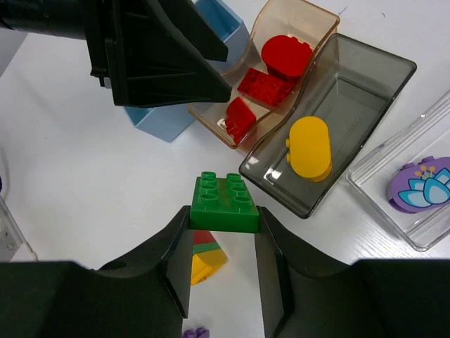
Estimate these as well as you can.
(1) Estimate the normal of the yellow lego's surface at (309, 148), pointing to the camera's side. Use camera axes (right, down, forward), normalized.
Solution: x=-0.39, y=-0.19, z=-0.90
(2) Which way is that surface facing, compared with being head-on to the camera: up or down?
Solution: up
